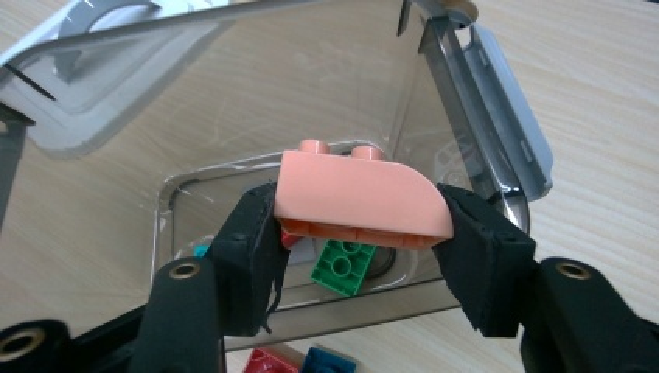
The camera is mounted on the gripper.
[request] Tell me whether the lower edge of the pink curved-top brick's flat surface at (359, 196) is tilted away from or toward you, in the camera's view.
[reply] toward me
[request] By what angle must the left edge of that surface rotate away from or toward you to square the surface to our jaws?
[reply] 0°
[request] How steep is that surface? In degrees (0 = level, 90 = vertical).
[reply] 5°
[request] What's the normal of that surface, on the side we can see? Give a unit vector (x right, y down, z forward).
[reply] x=0.00, y=-0.39, z=-0.92
